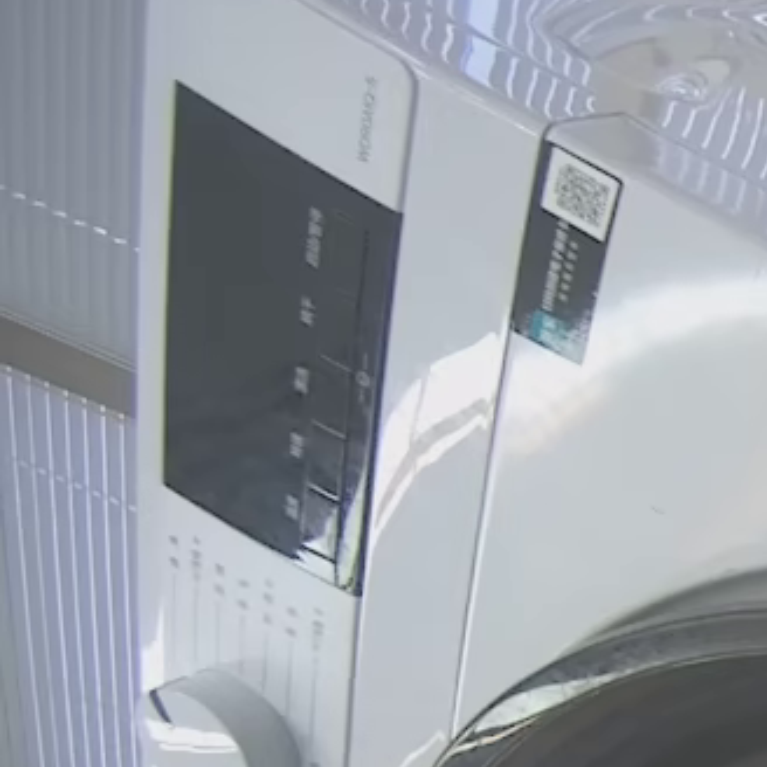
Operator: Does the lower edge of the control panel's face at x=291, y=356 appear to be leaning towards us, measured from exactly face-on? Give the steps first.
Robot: Normal (right, down, forward): [-0.62, 0.20, -0.76]
Result: No
